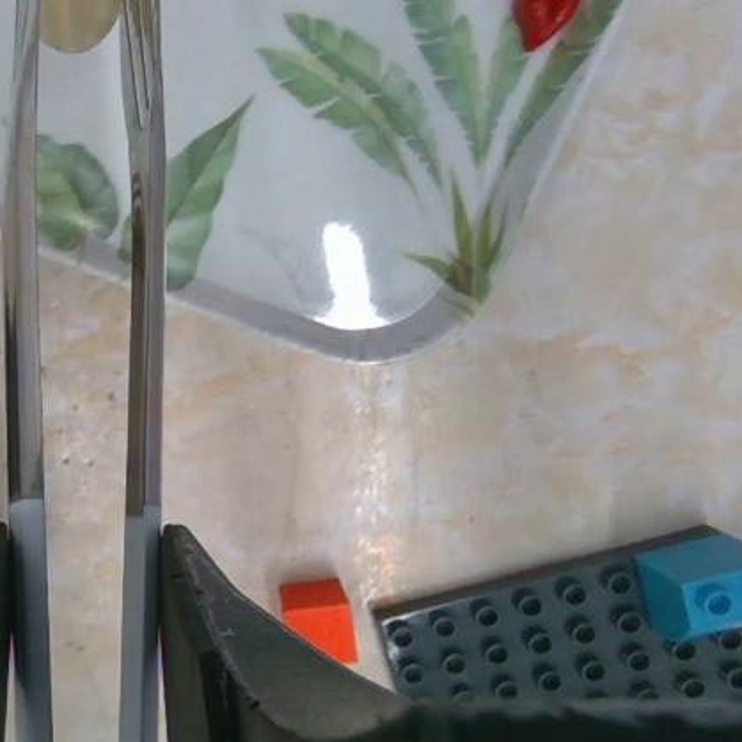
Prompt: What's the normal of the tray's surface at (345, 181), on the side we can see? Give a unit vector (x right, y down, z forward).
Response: [0.21, 0.15, -0.97]

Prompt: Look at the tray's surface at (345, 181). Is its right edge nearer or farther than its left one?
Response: farther

